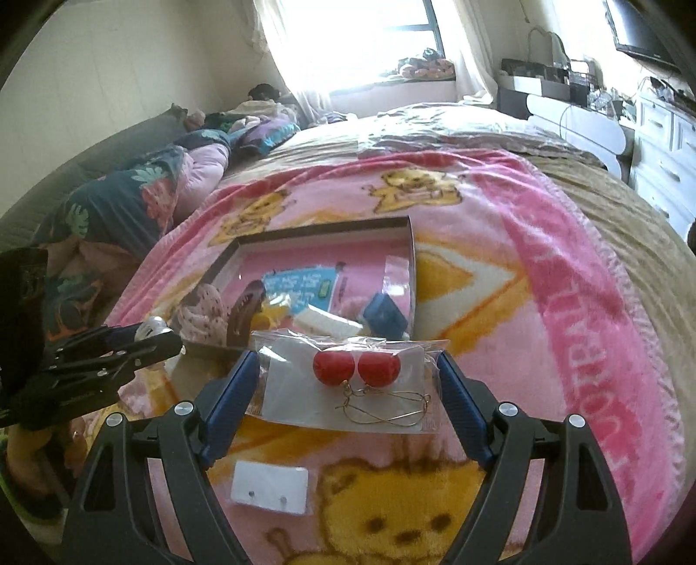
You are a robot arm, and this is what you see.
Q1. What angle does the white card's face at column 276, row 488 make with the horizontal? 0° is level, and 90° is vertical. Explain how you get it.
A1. Normal (right, down, forward): x=-0.03, y=-0.69, z=-0.73
Up: x=-0.24, y=-0.72, z=-0.65
Result: 13°

